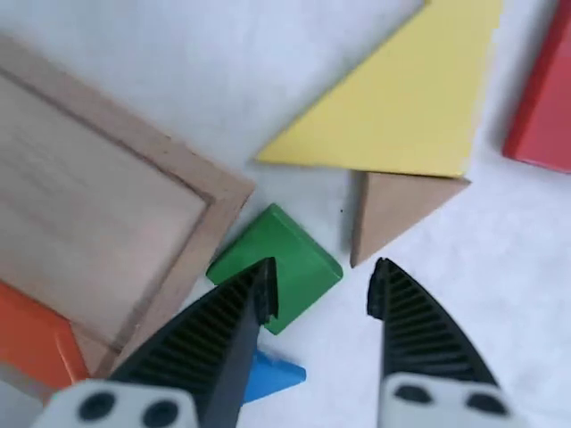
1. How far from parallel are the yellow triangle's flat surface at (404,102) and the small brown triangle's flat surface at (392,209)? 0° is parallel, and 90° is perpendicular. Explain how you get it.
Normal (right, down, forward): [-0.05, 0.27, -0.96]
Other normal: [-0.03, 0.33, -0.94]
Result: 4 deg.
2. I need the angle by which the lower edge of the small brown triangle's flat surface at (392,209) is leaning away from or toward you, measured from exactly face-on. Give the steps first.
Normal (right, down, forward): [-0.03, 0.33, -0.94]
Result: Away by 19 deg.
